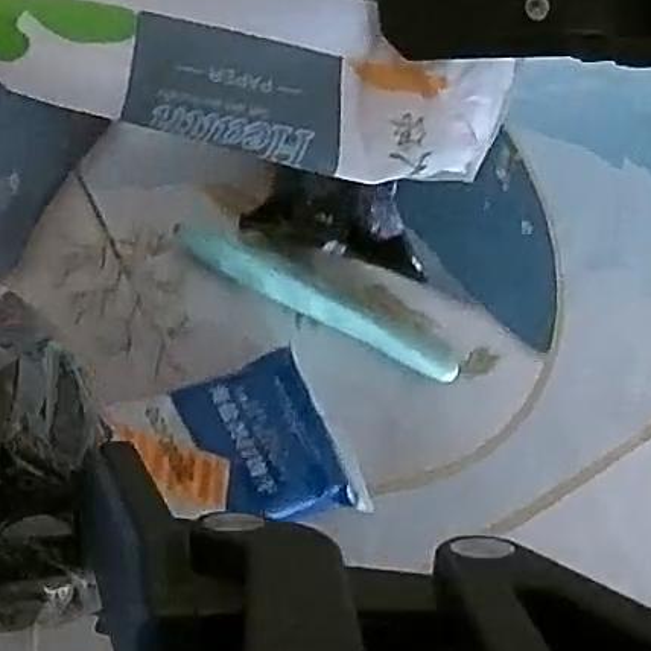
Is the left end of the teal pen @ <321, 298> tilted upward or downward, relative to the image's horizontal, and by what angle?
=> up by 24°
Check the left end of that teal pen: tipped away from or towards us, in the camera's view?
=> towards
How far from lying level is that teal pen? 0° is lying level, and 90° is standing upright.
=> 0°
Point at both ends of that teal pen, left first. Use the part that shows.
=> <177, 232> and <465, 364>
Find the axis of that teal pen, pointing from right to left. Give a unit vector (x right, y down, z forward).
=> x=-0.85, y=-0.38, z=-0.36
